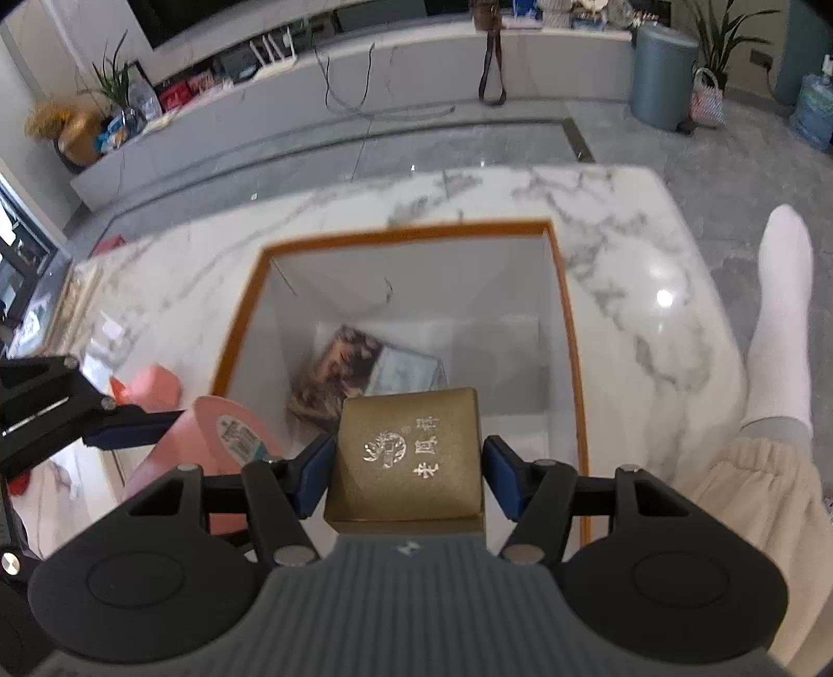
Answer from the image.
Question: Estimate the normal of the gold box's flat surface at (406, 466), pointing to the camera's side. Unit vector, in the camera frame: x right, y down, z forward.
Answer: (-0.12, -0.62, -0.78)

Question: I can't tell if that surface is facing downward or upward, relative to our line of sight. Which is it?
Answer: up

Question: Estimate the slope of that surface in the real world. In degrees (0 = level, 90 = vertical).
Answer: 8°

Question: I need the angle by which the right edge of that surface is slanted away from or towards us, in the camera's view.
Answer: 8° towards

